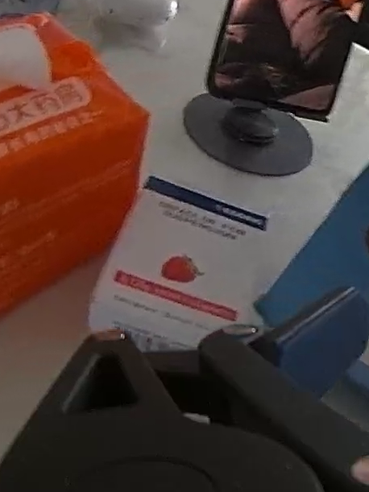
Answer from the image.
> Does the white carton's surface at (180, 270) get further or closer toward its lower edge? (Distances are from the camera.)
closer
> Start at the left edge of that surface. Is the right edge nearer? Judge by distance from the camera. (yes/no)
no
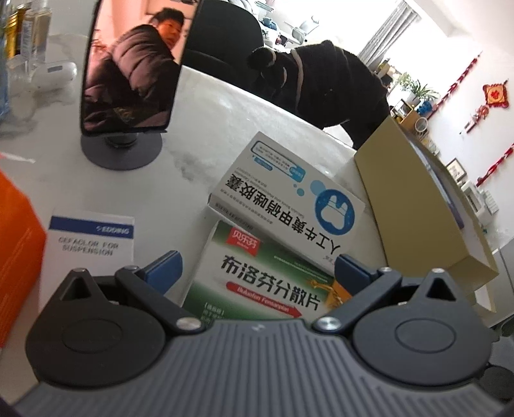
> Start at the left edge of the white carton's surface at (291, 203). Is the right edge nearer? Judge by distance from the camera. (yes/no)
no
